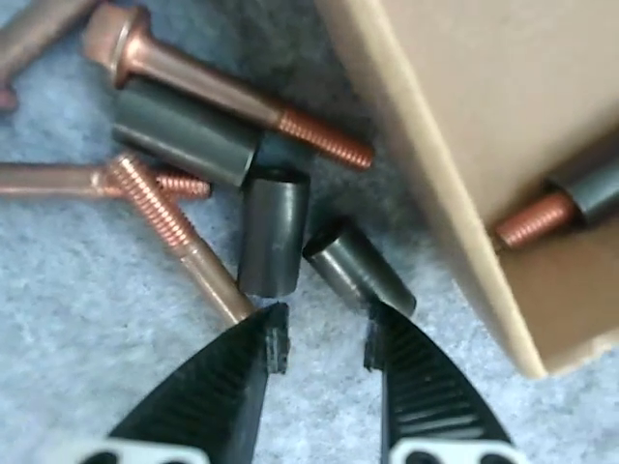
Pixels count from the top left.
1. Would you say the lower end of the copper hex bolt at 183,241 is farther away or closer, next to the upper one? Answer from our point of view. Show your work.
Ends: lower 244,320; upper 117,156
Axis, upper to lower (right, down, forward): (0.48, 0.78, 0.40)
Result: farther away
